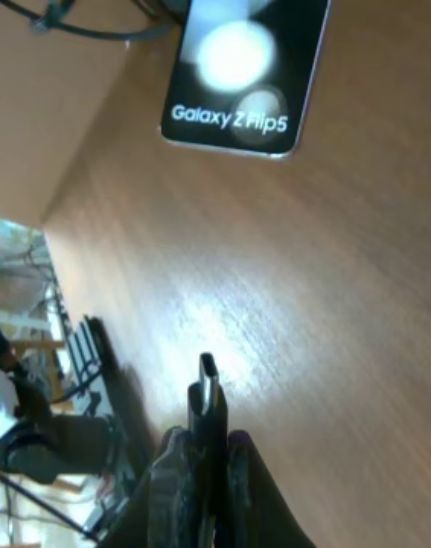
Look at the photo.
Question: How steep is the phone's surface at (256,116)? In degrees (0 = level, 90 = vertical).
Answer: 30°

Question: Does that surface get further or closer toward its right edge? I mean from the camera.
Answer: closer

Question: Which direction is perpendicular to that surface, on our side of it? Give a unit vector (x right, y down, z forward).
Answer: (-0.36, -0.05, -0.93)

